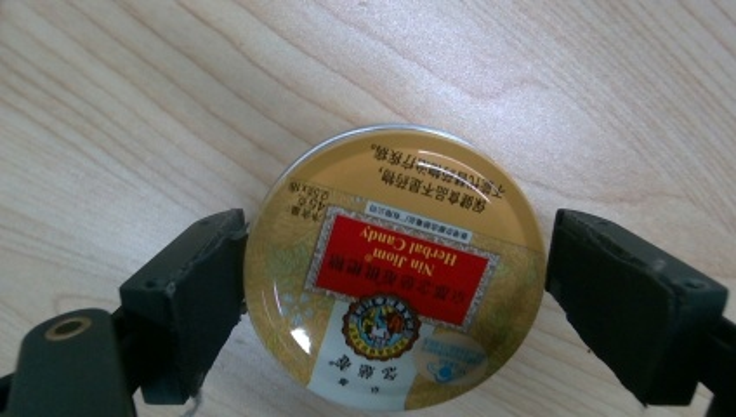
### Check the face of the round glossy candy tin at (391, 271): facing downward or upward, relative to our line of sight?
down

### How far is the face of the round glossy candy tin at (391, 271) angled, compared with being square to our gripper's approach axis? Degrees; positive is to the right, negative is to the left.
0

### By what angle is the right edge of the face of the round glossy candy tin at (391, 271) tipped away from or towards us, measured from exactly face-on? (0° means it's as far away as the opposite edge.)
4 deg away

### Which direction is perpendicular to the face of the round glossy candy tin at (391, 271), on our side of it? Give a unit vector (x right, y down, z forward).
(0.01, 0.22, -0.98)

